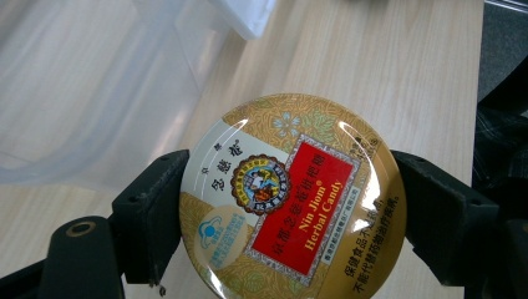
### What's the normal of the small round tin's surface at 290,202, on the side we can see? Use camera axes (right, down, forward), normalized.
(0.00, -0.15, -0.99)

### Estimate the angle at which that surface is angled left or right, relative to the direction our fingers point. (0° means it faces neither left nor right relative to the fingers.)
0°

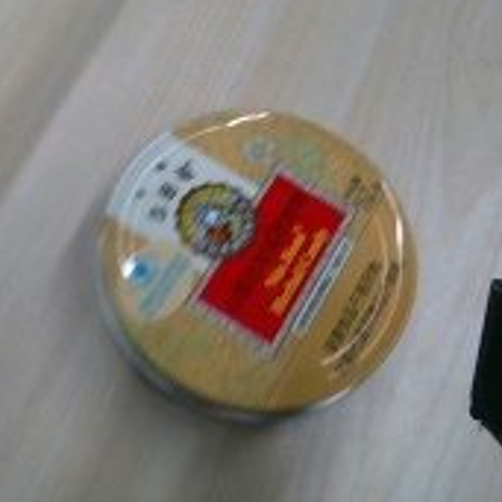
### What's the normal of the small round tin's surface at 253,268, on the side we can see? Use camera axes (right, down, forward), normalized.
(0.18, -0.35, -0.92)

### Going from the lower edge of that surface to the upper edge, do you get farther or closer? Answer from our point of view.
farther

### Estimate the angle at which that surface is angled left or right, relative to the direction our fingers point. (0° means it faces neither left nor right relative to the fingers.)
right by 5°

